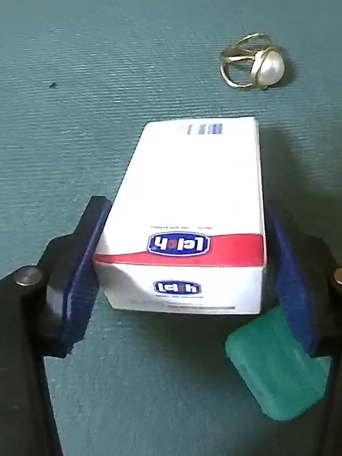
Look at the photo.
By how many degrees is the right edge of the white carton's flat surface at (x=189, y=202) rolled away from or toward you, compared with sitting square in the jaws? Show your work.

Normal (right, down, forward): [-0.12, -0.68, -0.72]
Line between the fingertips: [1.00, 0.01, -0.02]
Result: 6 degrees toward

